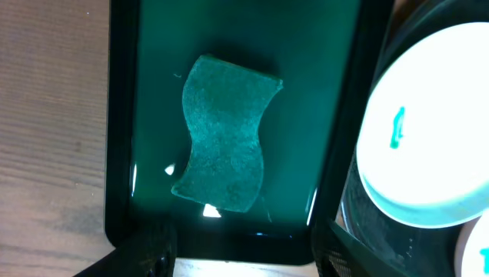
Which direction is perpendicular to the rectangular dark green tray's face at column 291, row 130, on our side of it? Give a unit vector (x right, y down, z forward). x=0.09, y=0.23, z=-0.97
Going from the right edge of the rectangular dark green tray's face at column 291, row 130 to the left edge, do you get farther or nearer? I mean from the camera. nearer
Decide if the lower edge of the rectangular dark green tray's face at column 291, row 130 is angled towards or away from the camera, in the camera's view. away
